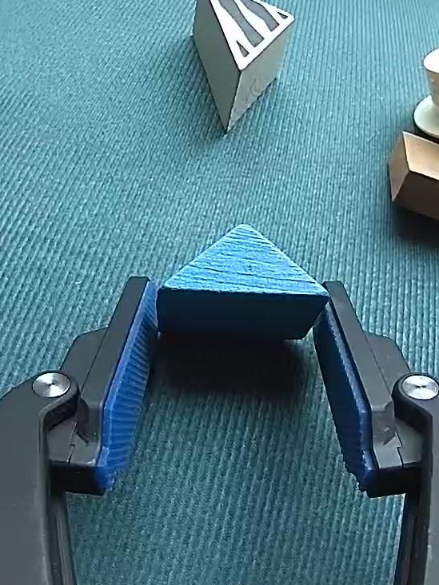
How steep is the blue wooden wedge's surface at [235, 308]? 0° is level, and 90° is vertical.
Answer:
77°
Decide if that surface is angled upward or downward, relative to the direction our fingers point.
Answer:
downward
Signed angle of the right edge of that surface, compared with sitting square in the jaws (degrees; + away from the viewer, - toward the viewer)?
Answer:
-2
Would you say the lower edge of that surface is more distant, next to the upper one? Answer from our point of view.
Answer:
yes
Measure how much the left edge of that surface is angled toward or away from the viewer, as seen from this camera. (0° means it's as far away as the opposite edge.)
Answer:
1° away from the viewer
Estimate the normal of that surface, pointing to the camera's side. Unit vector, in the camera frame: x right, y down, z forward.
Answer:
(-0.04, 0.80, -0.60)
